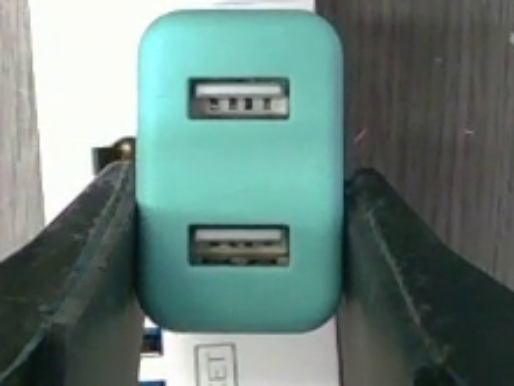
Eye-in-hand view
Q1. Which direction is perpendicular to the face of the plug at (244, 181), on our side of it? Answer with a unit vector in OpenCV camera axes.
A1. (-0.01, 0.11, -0.99)

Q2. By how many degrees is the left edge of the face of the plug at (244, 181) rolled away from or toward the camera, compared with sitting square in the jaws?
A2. 1° away

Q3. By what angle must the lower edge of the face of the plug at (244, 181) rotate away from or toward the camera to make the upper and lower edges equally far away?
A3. Turn it 6° toward the camera

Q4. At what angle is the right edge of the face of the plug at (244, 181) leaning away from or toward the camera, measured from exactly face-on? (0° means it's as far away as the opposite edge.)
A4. 1° toward

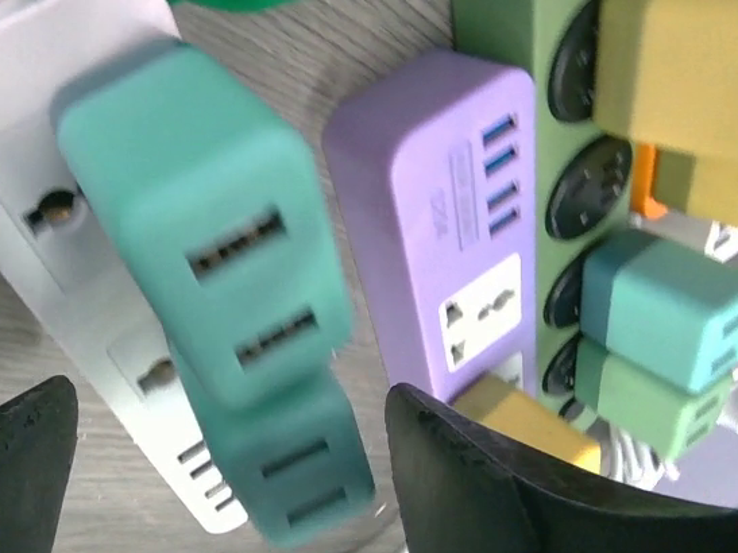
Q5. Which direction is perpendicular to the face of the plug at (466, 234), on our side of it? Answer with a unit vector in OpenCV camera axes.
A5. (0.60, 0.44, -0.67)

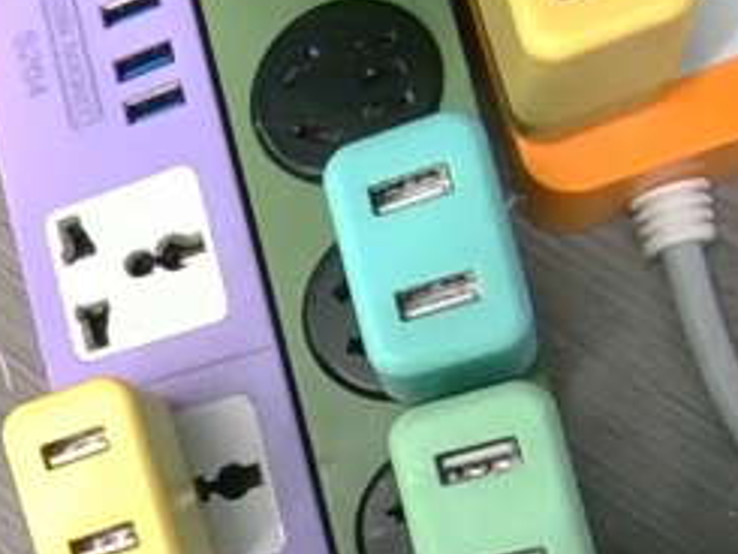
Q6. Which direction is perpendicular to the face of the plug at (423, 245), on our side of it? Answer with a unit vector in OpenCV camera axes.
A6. (-0.13, -0.17, -0.98)

